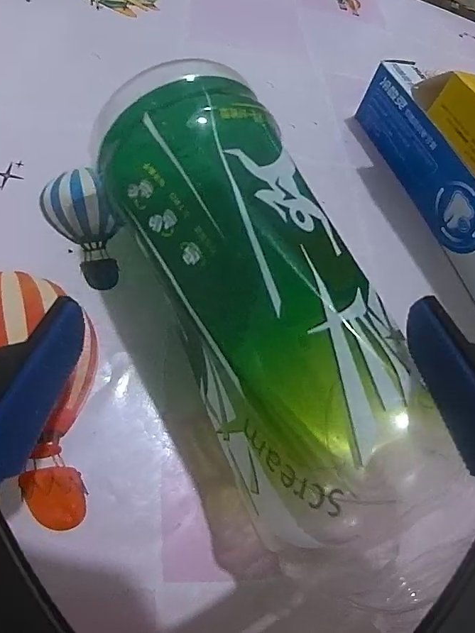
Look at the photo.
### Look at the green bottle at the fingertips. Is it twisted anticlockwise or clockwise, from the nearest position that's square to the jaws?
anticlockwise

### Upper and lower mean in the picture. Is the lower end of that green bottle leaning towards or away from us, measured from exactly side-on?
towards

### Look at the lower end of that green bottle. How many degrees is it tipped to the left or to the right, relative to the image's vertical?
right by 24 degrees

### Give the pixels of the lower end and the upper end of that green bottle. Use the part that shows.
(375, 547) and (163, 63)

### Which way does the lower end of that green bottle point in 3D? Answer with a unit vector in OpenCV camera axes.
[0.37, 0.91, -0.15]

